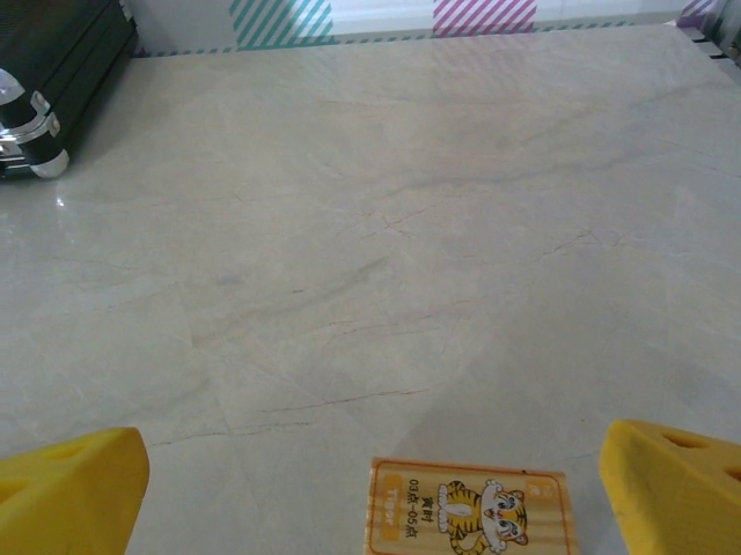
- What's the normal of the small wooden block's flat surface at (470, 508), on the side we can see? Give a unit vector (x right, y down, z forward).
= x=-0.06, y=-0.64, z=-0.77
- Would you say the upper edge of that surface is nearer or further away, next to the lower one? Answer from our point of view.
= Further away.
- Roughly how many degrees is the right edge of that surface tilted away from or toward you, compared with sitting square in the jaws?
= Toward by 3°.
